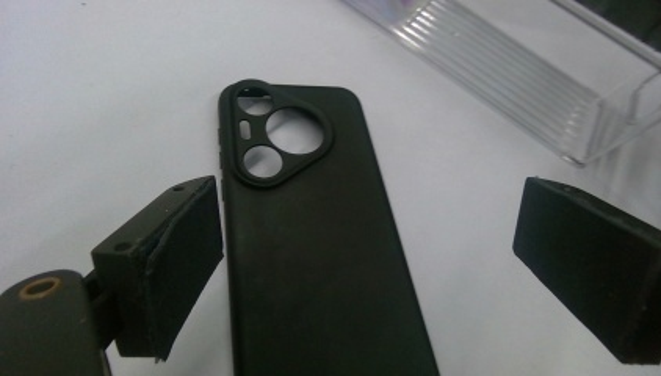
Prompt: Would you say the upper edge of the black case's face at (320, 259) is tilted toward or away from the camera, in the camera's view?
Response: Away

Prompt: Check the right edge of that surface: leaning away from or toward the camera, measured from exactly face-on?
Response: Away

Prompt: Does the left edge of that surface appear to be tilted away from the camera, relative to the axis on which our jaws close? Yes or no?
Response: No

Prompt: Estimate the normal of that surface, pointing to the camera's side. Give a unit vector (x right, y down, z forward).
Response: (0.24, -0.45, -0.86)

